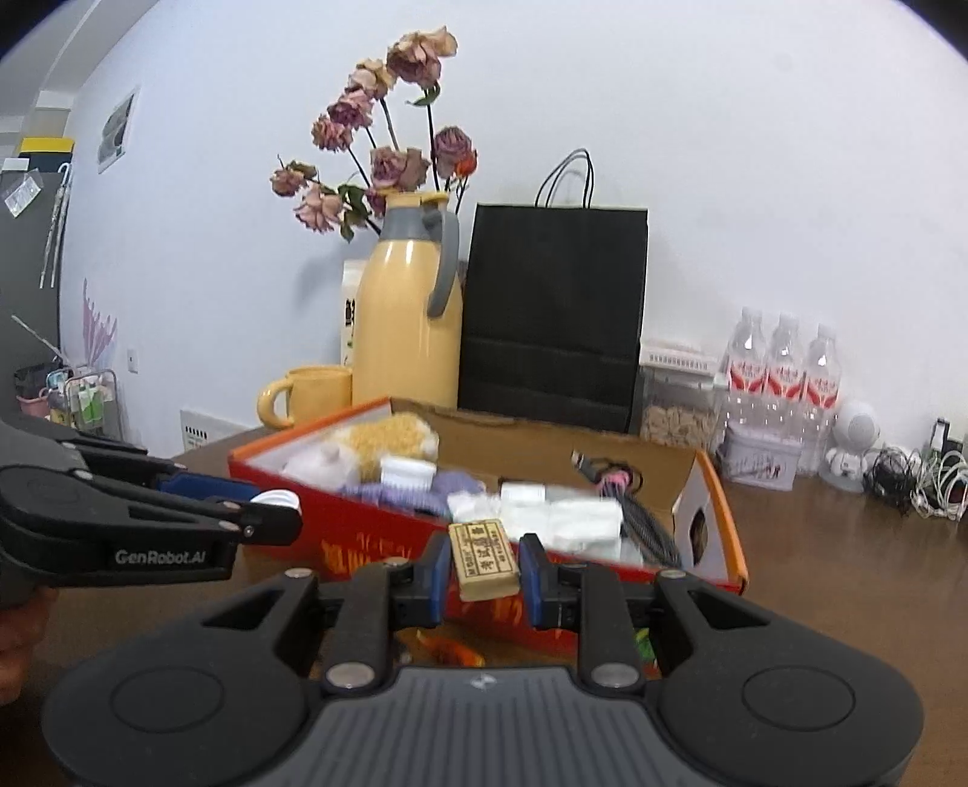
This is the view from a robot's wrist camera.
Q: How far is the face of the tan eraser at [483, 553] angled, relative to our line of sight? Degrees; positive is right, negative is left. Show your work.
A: Normal (right, down, forward): x=-0.07, y=-0.95, z=-0.29
Result: -7
